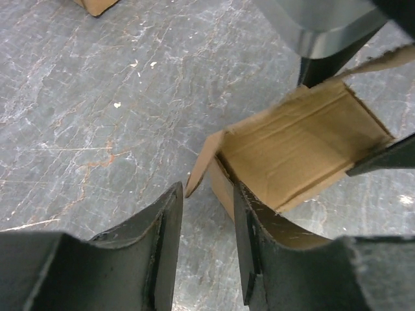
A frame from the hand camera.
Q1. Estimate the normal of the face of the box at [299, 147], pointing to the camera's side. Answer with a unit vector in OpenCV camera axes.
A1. (-0.02, -0.32, -0.95)

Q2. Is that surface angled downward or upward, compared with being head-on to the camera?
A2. up

